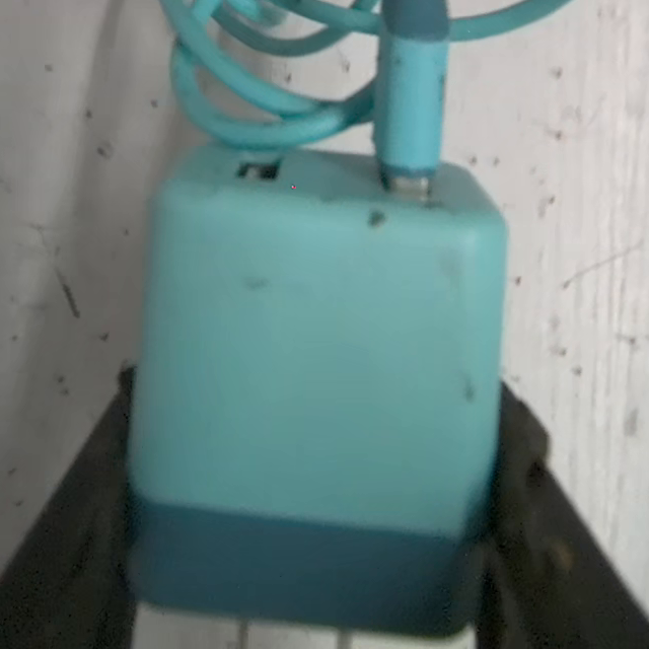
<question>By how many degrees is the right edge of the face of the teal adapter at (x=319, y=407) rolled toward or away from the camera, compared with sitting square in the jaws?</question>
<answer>toward by 3°</answer>
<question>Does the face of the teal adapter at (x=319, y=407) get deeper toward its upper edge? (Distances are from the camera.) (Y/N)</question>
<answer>N</answer>
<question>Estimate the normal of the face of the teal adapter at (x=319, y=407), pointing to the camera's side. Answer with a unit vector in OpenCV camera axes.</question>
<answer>[-0.01, 0.39, -0.92]</answer>
